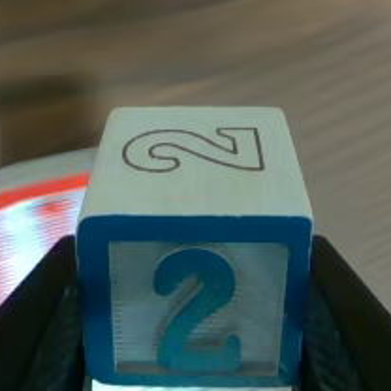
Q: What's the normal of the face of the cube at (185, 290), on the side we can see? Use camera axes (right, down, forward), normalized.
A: x=0.00, y=0.48, z=-0.88
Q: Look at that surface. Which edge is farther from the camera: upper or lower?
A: lower
